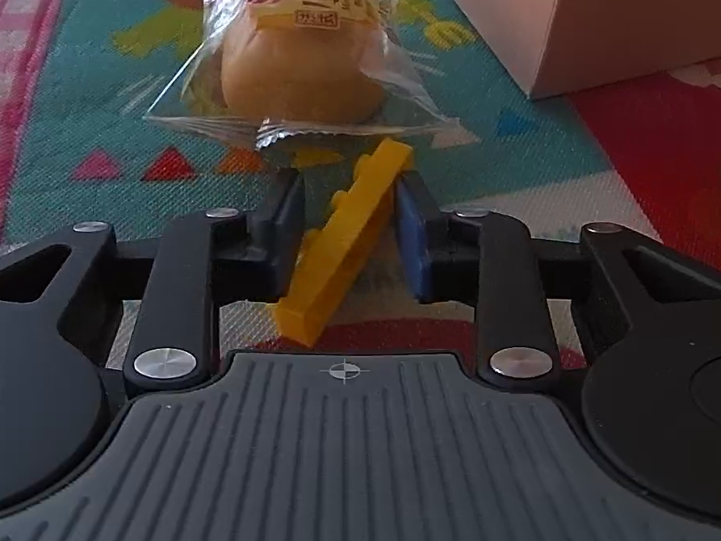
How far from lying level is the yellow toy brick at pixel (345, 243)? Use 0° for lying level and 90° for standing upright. 8°
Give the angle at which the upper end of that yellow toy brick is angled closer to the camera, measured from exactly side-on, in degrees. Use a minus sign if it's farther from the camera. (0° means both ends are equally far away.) -27
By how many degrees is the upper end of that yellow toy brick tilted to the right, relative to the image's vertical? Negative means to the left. 28
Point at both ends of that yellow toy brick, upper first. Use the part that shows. (397, 141) and (291, 343)
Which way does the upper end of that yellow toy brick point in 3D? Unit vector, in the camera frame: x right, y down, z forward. x=0.40, y=-0.82, z=0.41
